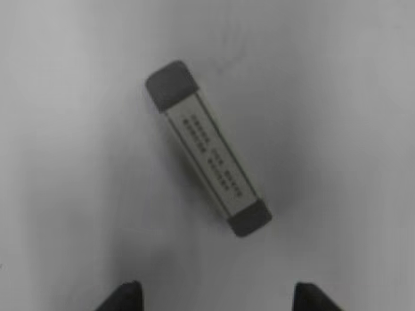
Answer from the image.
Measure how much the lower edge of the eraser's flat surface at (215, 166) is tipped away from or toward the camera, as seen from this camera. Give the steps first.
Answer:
Normal (right, down, forward): [0.10, 0.24, -0.96]
Result: away by 16°
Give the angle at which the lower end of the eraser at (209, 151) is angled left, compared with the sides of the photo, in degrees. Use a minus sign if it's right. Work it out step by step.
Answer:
Ends: lower (254, 230); upper (162, 68)
Result: -29
